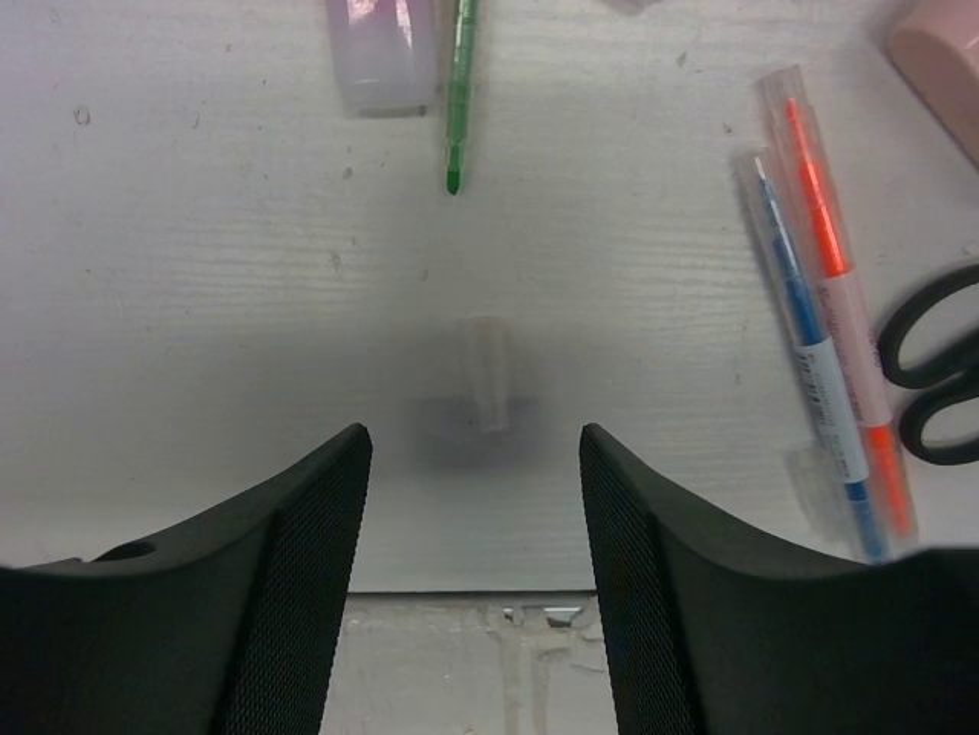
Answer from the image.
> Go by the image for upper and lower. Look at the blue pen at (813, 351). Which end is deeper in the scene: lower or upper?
The lower end.
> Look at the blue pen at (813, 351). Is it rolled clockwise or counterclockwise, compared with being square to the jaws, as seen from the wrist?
Counterclockwise.
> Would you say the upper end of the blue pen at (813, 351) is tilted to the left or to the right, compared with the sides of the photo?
To the left.
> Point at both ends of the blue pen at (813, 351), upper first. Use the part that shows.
(747, 155) and (882, 562)
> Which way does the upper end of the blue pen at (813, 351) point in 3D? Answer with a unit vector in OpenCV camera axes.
(-0.45, -0.85, -0.28)
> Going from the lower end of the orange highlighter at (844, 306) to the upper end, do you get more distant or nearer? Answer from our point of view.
Nearer.
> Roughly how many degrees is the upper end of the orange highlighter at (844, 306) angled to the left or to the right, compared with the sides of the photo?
15 degrees to the left.
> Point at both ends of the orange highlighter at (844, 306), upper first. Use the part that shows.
(779, 71) and (908, 548)
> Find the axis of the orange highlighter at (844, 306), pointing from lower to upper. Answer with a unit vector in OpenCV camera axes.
(-0.43, -0.85, -0.31)
